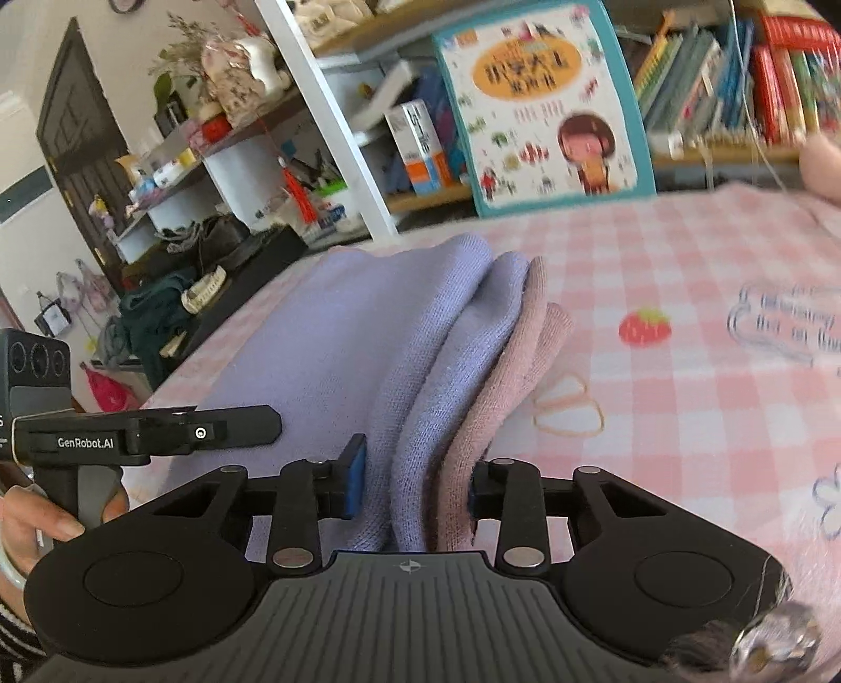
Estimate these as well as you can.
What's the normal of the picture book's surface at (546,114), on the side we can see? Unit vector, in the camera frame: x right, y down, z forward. (-0.47, 0.38, -0.80)
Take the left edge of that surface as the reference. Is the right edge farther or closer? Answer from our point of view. closer
